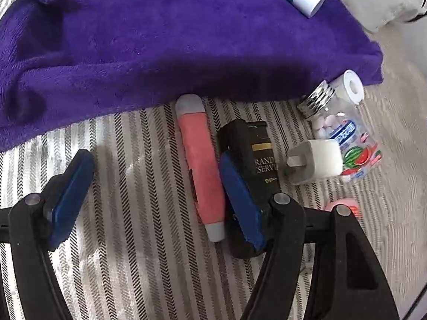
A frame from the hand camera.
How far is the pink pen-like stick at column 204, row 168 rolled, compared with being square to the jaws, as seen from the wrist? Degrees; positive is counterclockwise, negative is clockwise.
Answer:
11
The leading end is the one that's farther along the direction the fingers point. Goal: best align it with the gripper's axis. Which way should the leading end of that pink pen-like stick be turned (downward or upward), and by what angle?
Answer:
turn it down by 46 deg
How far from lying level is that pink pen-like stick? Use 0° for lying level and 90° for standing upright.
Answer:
0 deg
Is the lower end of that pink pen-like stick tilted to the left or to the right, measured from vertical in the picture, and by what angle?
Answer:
right by 11 deg
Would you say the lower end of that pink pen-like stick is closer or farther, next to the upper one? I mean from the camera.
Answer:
closer
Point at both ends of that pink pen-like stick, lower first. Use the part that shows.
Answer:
column 217, row 241 and column 187, row 94
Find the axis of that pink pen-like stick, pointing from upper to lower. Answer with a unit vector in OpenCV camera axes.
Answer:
[0.22, 0.96, -0.16]
